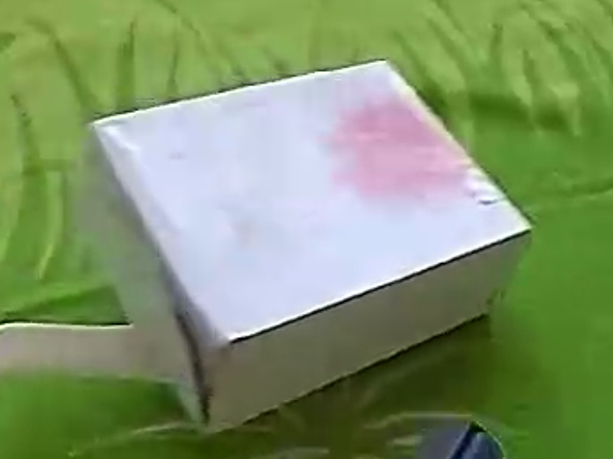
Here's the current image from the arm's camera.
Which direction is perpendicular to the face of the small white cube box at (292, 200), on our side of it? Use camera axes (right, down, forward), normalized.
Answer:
x=0.23, y=-0.67, z=-0.71
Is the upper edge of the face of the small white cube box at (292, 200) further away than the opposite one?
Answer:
yes
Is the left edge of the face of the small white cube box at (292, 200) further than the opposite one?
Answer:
no
